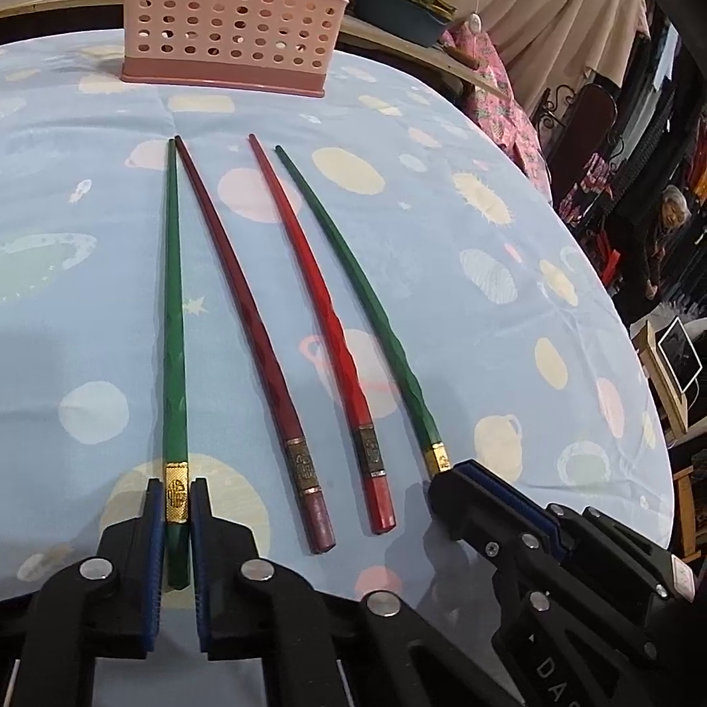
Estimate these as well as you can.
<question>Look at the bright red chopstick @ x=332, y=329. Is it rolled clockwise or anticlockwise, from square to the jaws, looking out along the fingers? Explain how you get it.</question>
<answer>Ends: upper x=250, y=136; lower x=385, y=532
Axis, lower to upper (right, down, forward): x=-0.29, y=-0.86, z=0.42
Fingers: x=-0.42, y=-0.20, z=0.89
Result: anticlockwise</answer>
